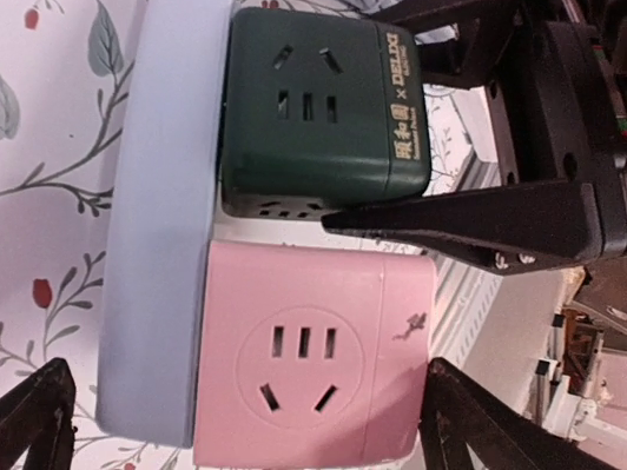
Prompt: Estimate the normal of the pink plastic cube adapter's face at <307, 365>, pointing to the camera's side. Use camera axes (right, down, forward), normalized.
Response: (0.22, -0.08, -0.97)

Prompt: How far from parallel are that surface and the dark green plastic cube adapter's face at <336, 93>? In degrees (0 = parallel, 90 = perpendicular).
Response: 3°

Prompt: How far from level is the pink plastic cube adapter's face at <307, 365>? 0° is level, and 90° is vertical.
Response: 33°

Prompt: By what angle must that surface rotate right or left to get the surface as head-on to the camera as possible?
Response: Turn it left by 12°

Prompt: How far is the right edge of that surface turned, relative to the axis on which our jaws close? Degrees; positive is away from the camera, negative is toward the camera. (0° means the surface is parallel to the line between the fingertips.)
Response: 4

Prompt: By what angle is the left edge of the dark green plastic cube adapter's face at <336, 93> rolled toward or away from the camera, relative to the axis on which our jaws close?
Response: Toward the camera by 3°

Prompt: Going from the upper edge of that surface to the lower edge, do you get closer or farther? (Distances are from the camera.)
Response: Closer

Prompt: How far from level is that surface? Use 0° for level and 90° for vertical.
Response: 35°

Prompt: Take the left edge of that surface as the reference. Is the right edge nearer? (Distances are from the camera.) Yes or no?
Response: No

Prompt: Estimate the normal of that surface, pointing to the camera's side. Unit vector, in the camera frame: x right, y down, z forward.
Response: (0.20, -0.12, -0.97)

